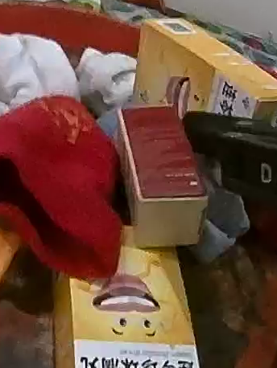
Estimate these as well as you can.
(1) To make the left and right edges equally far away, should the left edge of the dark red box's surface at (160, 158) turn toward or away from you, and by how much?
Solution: turn it away from me by 3 degrees
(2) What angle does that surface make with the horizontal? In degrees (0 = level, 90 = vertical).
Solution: 20 degrees
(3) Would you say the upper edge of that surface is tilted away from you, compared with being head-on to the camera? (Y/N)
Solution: Y
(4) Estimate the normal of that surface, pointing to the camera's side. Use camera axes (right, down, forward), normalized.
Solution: [0.02, -0.58, -0.81]
